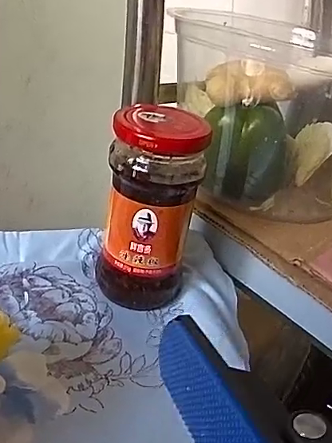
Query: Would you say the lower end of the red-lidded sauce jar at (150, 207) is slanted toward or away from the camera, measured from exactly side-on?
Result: away
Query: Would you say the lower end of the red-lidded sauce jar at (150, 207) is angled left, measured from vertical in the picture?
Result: yep
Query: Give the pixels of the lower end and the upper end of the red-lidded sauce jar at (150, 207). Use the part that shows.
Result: (133, 309) and (162, 103)
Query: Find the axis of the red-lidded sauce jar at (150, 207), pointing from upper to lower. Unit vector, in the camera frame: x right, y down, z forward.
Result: [-0.14, 0.86, 0.49]
